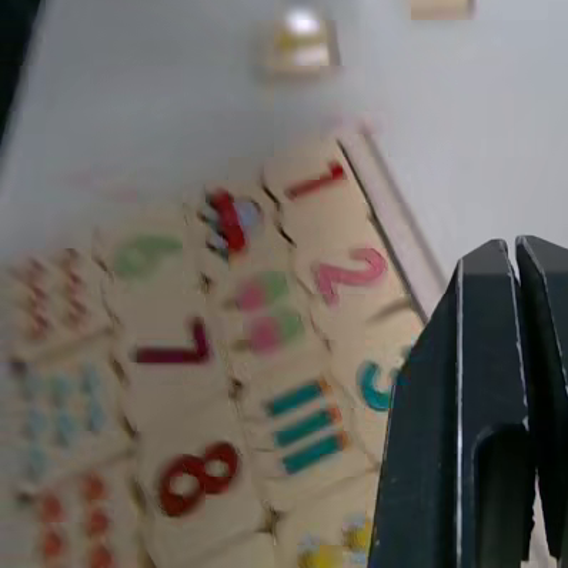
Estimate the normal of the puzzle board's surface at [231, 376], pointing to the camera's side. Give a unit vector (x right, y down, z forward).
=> (-0.30, -0.44, -0.85)
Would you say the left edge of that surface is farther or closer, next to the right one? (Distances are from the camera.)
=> farther
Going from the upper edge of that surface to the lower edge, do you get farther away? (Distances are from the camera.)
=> no
